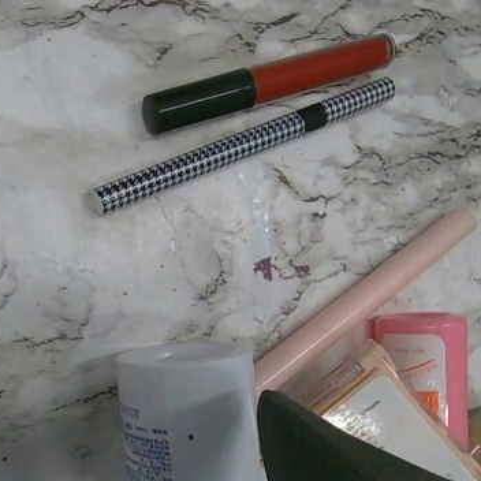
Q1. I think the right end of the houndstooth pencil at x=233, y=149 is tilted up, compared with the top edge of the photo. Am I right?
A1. Yes

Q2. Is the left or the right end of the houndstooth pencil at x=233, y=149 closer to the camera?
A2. Left

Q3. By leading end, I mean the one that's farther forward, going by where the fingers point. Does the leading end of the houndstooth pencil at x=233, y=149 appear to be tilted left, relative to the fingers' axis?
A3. No

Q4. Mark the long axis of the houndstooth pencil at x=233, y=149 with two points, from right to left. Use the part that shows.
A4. x=394, y=85 and x=93, y=205

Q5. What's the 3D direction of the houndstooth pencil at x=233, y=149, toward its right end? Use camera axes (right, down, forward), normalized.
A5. [0.80, -0.36, 0.48]

